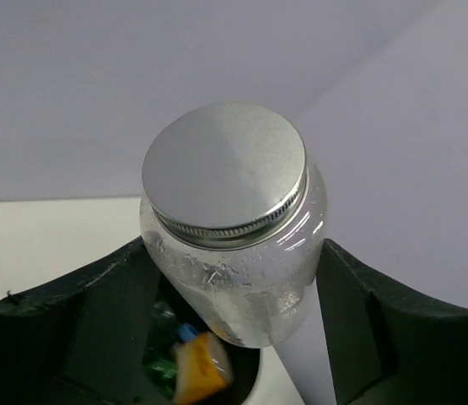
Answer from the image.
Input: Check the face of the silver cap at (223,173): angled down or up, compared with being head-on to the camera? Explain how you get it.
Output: Normal (right, down, forward): (-0.17, -0.51, -0.84)
Result: up
